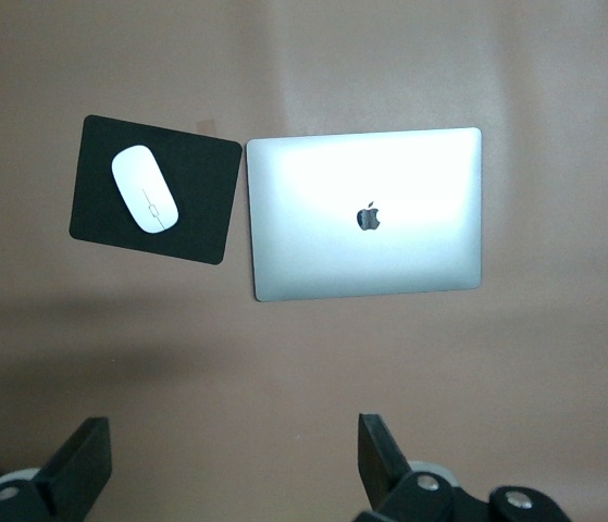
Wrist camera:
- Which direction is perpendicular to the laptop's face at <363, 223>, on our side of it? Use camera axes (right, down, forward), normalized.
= (0.11, 0.11, -0.99)
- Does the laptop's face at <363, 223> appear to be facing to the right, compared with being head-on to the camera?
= Yes.
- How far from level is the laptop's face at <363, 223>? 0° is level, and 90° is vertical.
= 0°.
